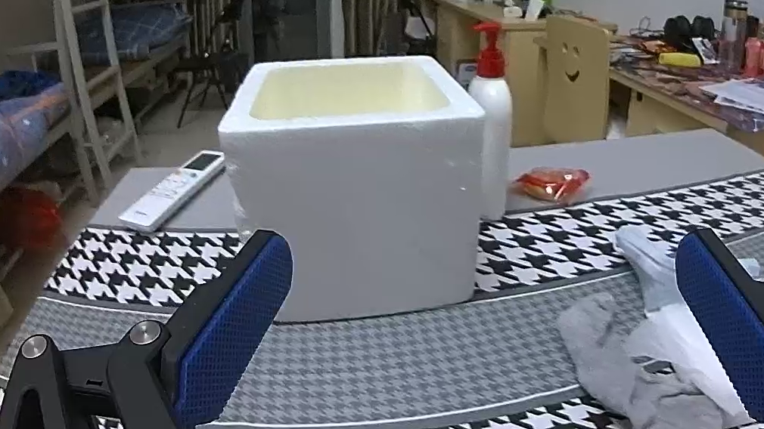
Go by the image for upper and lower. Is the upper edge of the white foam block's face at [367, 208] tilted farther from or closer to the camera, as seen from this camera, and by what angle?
closer by 31°
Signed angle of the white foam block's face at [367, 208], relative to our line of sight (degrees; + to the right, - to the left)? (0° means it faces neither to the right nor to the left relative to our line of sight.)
7
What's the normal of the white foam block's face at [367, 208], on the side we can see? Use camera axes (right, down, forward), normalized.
(0.13, 0.52, -0.84)
